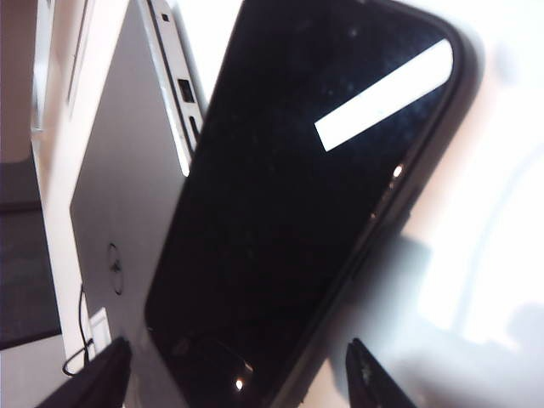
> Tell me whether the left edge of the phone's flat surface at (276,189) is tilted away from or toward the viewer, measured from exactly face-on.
Away from the viewer
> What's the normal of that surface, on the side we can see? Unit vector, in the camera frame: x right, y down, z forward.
[-0.73, 0.02, -0.69]
